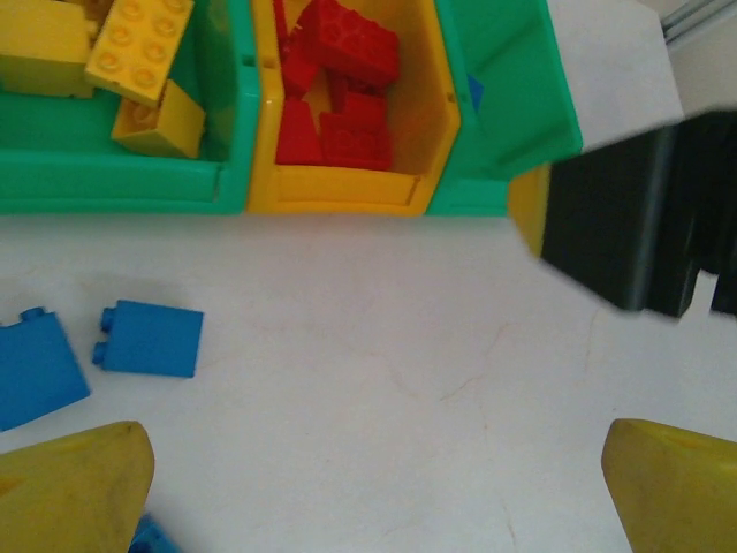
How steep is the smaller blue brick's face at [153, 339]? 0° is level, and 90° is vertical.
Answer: 0 degrees
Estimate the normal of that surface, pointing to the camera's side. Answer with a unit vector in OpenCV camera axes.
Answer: [0.49, -0.22, -0.84]
